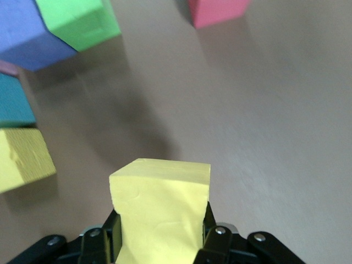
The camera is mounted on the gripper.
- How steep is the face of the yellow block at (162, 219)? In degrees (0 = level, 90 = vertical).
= 6°.
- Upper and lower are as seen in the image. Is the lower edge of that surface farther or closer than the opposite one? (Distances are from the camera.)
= Farther.
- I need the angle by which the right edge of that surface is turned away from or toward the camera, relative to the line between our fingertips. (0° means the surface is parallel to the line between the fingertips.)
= 6° toward.
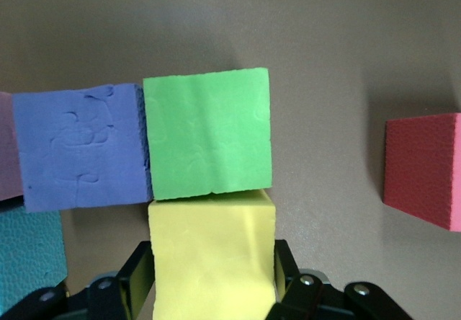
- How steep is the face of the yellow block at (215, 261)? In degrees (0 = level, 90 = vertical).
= 1°.
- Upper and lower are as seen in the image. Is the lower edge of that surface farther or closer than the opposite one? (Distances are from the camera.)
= Farther.
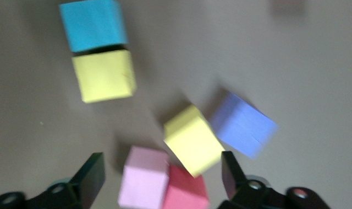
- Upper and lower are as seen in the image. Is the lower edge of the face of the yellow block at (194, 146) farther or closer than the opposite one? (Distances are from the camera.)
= Farther.
